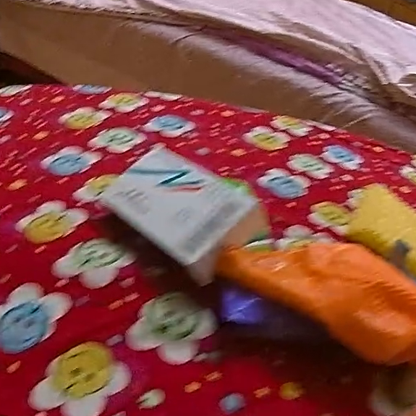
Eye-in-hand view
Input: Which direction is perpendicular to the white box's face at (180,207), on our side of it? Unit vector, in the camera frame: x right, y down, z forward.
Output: [-0.28, -0.63, -0.72]
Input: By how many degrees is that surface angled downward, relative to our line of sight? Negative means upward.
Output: -42
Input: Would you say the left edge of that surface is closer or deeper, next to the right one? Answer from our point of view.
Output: Deeper
